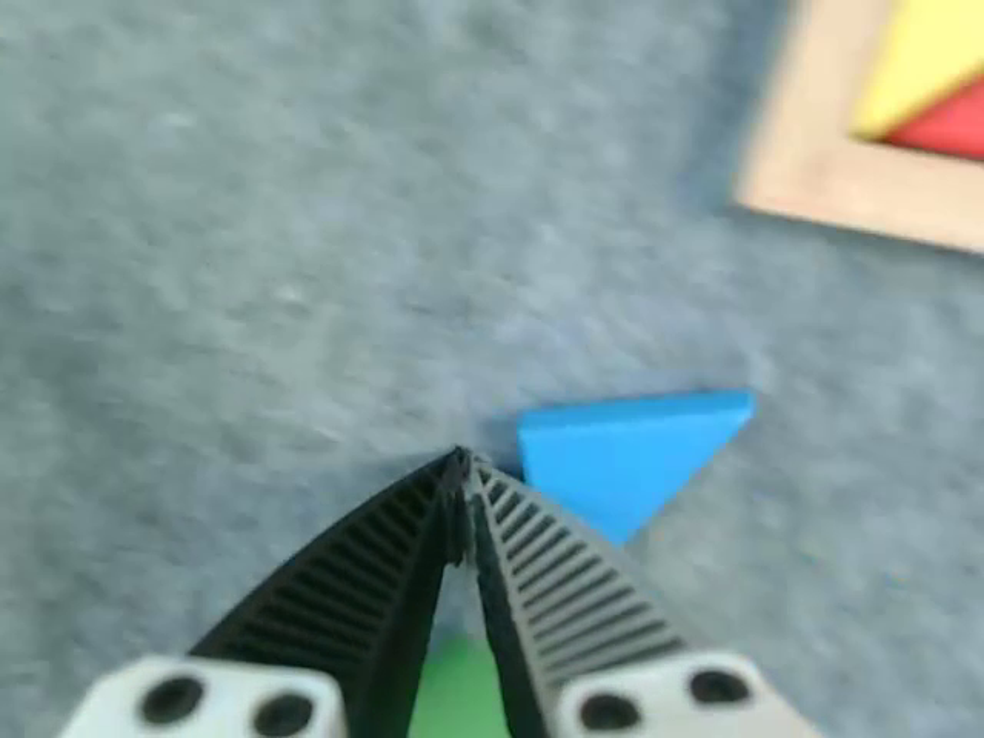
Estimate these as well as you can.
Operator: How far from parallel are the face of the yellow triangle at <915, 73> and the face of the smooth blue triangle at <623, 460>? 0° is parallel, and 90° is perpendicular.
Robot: 5 degrees
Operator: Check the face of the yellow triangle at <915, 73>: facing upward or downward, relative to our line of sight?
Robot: Downward
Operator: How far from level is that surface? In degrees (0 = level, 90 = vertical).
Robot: 7 degrees
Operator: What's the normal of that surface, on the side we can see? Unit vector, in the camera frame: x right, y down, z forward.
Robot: x=-0.15, y=0.49, z=-0.86
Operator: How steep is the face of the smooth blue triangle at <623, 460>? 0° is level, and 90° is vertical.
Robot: 9 degrees
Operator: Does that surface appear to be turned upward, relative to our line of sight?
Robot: No
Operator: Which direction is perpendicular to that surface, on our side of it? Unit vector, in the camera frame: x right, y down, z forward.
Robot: x=-0.08, y=0.53, z=-0.84
